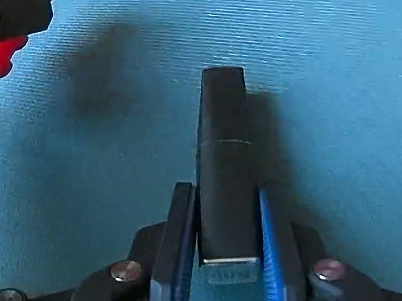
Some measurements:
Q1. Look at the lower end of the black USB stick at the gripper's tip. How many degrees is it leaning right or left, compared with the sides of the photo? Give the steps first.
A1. Ends: lower (232, 282); upper (223, 66)
Result: 2 deg right

